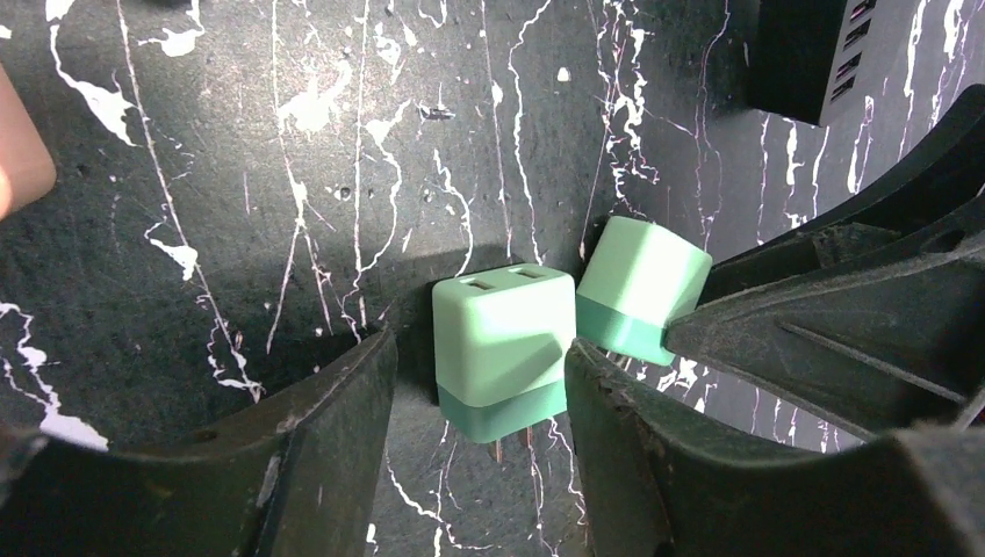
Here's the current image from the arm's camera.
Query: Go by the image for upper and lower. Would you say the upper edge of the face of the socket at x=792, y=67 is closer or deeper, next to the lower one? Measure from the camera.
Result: Closer
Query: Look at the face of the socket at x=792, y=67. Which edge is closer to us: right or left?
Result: The right edge
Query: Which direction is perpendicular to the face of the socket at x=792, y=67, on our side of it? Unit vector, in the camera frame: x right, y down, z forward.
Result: [-0.82, 0.54, -0.20]
